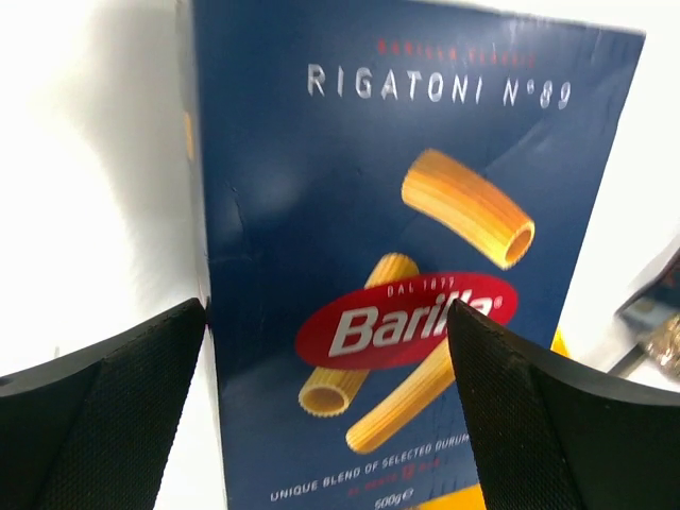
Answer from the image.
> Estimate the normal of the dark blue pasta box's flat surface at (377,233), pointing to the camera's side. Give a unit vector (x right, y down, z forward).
x=0.36, y=0.39, z=-0.84
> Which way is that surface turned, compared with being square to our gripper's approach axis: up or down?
up
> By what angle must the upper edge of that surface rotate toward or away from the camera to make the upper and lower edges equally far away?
turn it 23 degrees away from the camera
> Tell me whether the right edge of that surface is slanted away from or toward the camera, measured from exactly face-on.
away
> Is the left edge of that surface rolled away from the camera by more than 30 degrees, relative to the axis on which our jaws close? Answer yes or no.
no
